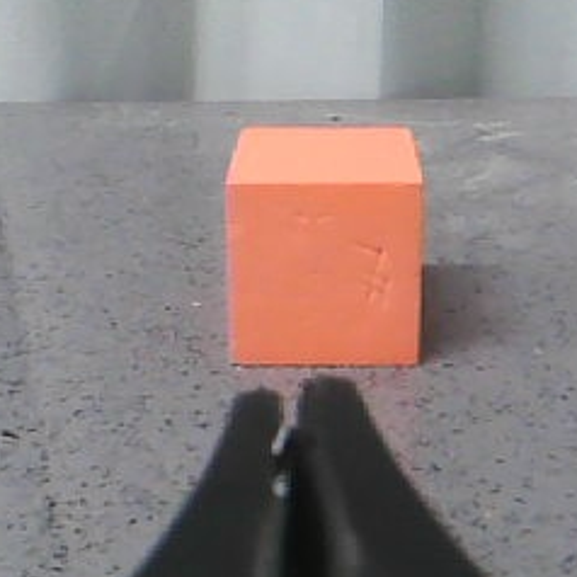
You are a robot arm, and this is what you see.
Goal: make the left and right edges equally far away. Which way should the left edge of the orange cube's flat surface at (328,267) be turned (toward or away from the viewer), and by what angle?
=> 0°.
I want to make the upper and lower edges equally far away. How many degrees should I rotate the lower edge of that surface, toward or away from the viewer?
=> Turn it 23° toward the viewer.
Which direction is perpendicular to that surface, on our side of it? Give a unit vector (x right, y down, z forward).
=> [-0.02, 0.40, -0.91]
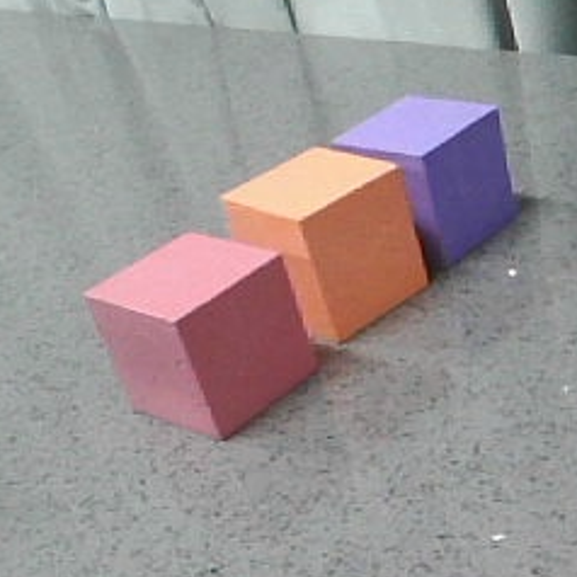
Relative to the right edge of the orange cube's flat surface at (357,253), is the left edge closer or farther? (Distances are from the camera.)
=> Closer.
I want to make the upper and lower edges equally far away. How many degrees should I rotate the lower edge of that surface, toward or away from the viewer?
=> Turn it 12° toward the viewer.
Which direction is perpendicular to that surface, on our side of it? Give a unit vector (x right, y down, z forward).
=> [0.58, 0.18, -0.79]
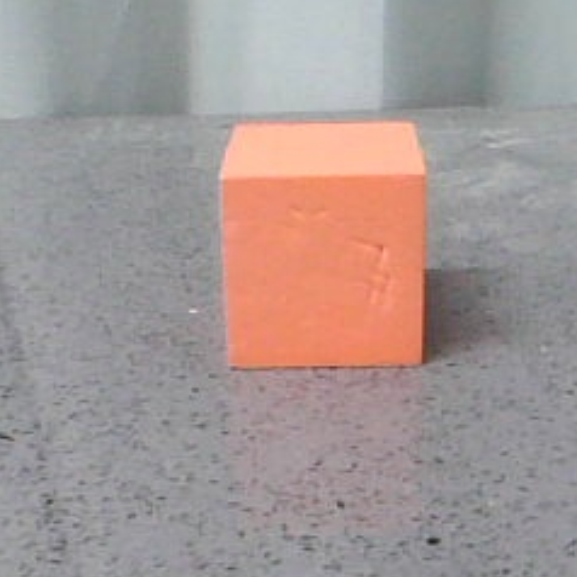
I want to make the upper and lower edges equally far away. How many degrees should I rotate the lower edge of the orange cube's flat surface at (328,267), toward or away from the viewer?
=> Turn it 21° toward the viewer.
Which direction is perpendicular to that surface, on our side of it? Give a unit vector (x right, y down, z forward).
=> [-0.02, 0.38, -0.93]
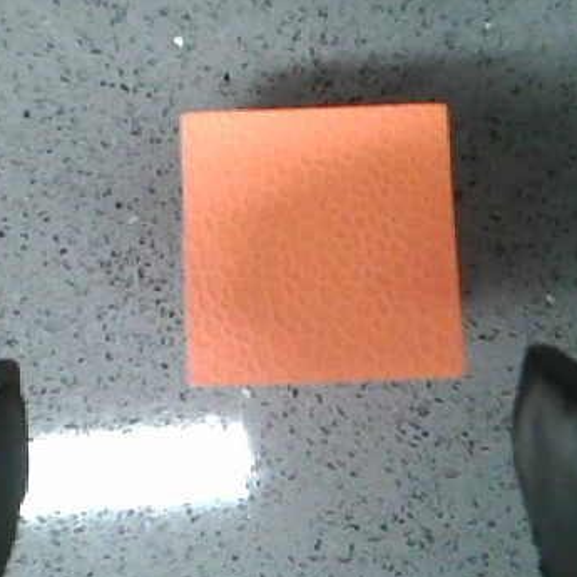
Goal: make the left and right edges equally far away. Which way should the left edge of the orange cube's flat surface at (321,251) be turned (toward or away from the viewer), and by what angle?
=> Turn it 4° away from the viewer.
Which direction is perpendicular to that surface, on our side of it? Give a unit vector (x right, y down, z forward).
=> [0.02, 0.05, -1.00]
